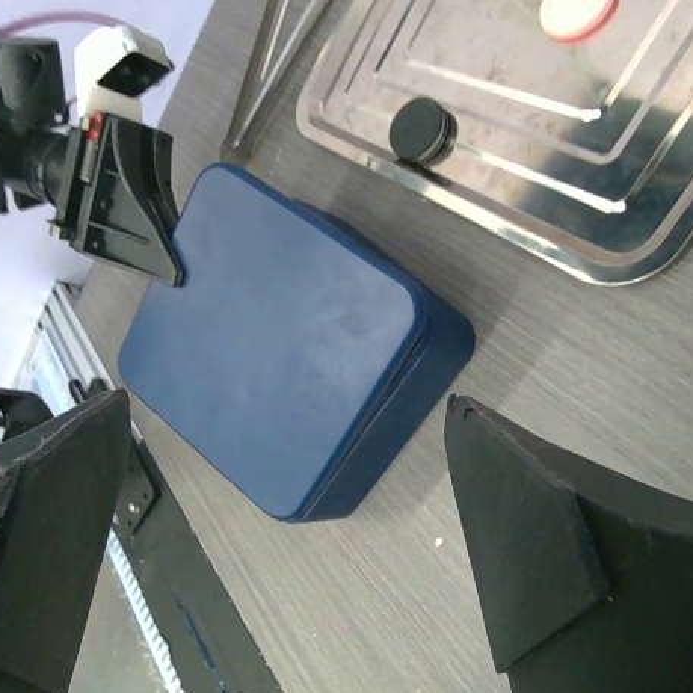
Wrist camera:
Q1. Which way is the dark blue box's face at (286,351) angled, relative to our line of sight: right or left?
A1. Left.

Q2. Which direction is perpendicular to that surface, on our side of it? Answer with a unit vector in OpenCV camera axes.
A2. x=-0.43, y=0.06, z=-0.90

